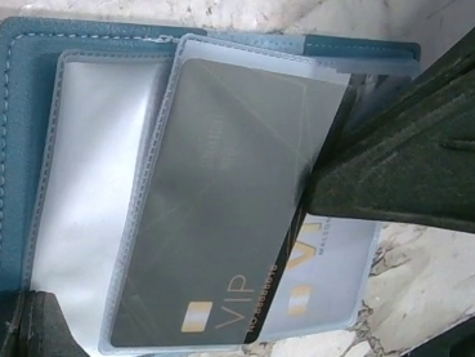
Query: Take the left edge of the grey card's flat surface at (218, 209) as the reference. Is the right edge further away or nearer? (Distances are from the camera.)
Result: Further away.
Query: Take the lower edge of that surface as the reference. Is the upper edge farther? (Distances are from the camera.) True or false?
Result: False.
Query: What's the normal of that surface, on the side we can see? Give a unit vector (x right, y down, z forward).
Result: [0.56, 0.31, -0.77]
